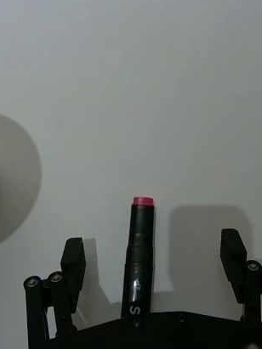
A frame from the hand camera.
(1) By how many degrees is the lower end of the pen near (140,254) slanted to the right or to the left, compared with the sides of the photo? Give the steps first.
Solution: Ends: lower (136,318); upper (144,197)
Result: 4° to the left
